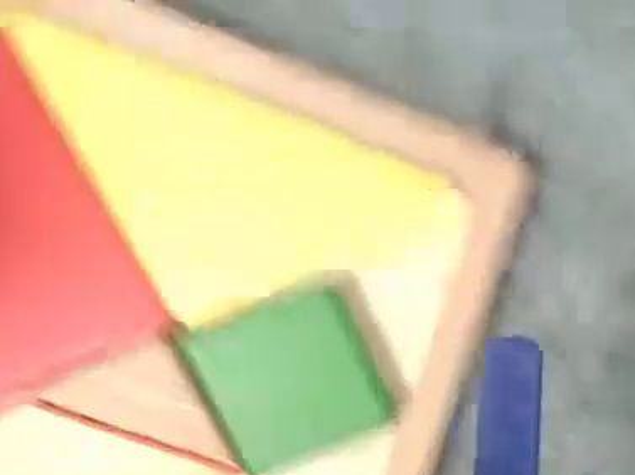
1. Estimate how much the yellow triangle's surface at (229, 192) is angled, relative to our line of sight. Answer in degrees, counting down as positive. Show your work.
Normal (right, down, forward): (-0.25, 0.00, -0.97)
Result: -3
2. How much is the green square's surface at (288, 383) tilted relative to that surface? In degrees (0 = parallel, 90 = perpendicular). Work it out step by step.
Normal (right, down, forward): (-0.24, -0.03, -0.97)
Other normal: (-0.25, 0.00, -0.97)
Result: 1 degree
